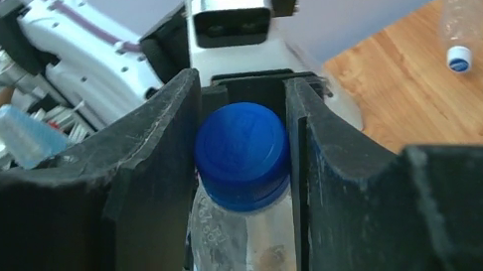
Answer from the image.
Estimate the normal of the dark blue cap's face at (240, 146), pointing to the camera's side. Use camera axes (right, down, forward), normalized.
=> (-0.15, -0.42, -0.89)
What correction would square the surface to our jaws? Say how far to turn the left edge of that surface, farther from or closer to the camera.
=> Turn it 5° closer to the camera.
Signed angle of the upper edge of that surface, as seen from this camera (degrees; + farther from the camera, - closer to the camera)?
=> 24
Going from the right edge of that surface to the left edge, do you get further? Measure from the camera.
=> Yes.
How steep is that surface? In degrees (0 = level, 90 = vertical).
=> 34°.
